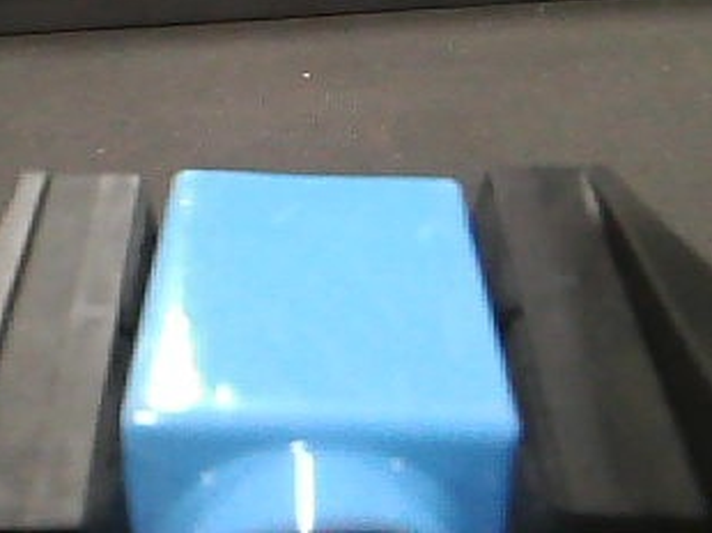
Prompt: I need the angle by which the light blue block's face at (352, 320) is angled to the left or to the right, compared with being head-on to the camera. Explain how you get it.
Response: Normal (right, down, forward): [0.09, -0.80, -0.59]
Result: Right by 8°

